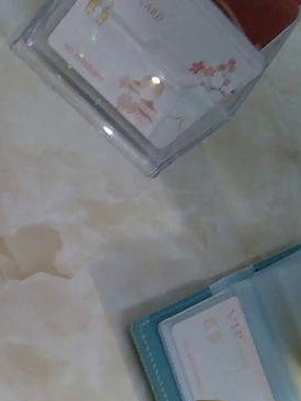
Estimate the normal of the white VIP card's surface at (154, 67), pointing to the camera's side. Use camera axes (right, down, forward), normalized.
[0.03, 0.44, -0.90]
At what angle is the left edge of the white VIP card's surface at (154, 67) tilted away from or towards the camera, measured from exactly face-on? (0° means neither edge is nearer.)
3° towards the camera
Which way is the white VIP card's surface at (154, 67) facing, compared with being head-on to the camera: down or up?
down
